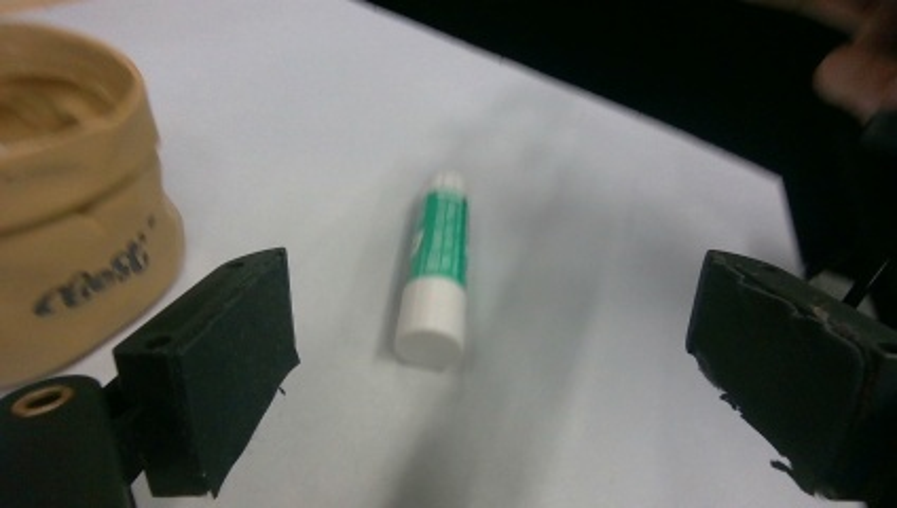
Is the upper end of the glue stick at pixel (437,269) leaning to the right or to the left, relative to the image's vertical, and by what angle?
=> 8° to the right
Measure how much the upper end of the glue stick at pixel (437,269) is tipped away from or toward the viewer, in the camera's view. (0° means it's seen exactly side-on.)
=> 43° away from the viewer
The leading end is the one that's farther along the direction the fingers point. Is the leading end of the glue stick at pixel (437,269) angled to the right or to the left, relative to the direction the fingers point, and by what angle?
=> 6° to the right
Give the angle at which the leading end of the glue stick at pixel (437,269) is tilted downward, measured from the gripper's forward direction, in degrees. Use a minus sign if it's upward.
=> -29
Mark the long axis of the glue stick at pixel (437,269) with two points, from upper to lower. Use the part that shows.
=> (450,172) and (424,368)
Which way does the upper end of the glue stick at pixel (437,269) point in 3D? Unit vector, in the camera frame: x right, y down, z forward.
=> (0.08, -0.72, 0.68)
